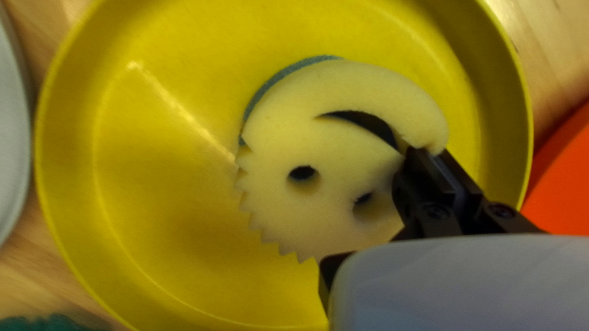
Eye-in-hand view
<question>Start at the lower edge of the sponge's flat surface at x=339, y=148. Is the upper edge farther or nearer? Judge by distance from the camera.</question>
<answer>Nearer</answer>
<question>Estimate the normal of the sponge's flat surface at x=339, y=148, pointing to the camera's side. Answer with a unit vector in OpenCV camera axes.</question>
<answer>x=0.02, y=0.48, z=-0.88</answer>
